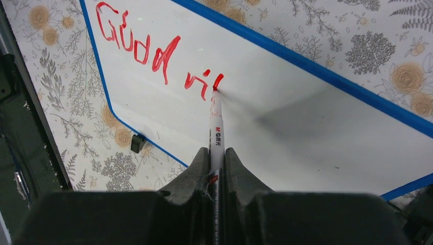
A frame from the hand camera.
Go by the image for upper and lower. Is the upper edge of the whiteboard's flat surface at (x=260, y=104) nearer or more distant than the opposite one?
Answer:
Nearer
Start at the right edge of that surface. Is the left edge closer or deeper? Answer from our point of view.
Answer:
Deeper
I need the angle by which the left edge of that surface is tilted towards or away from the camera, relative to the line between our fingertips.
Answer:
Away by 31 degrees
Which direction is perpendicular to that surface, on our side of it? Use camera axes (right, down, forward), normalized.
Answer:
[-0.53, 0.60, -0.60]
